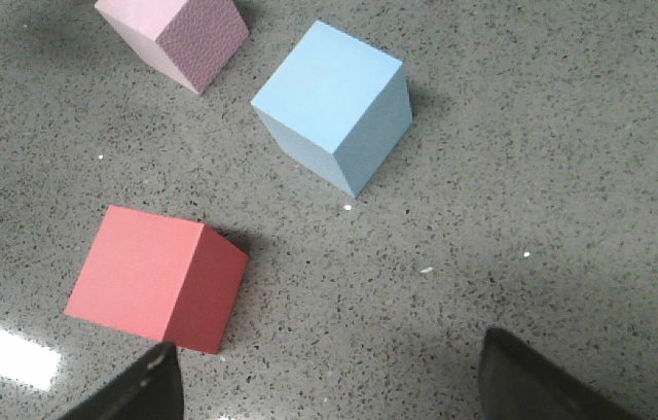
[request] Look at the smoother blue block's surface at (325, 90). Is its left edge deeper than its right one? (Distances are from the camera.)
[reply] Yes.
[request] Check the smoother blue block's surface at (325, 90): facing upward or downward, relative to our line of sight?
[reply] Up.
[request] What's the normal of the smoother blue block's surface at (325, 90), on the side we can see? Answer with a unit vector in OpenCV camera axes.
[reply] [-0.23, -0.36, -0.91]
